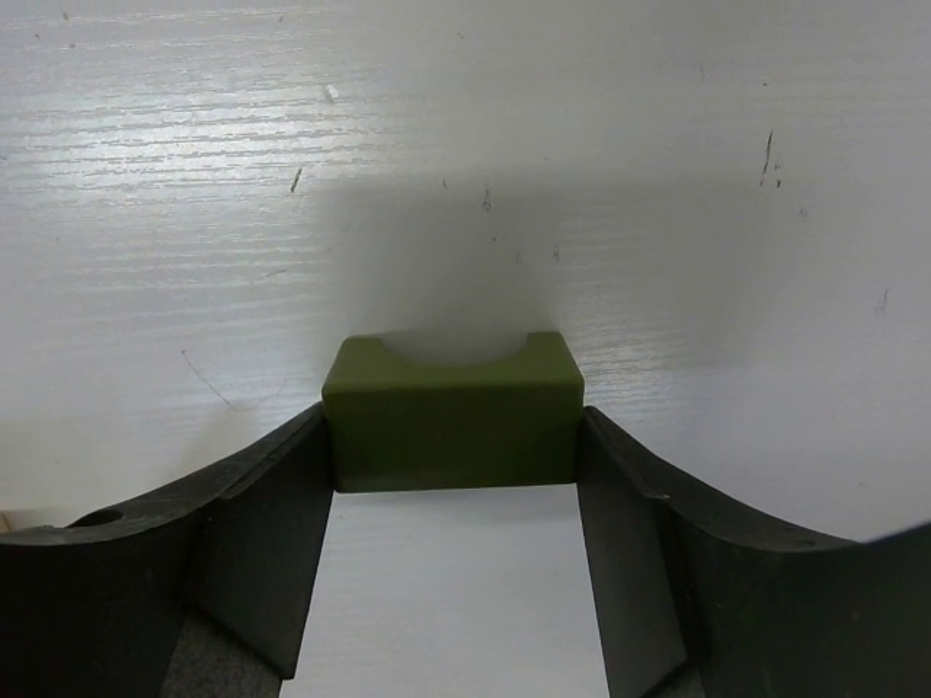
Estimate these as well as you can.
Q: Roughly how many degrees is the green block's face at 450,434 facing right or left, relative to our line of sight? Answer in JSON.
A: {"direction": "none", "degrees": 0}
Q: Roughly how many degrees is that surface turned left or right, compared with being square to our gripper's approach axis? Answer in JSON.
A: {"direction": "right", "degrees": 3}
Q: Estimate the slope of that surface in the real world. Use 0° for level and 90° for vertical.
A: 1 deg
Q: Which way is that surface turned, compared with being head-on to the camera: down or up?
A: Down
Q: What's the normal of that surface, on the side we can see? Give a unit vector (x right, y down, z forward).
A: [0.02, 0.40, -0.92]
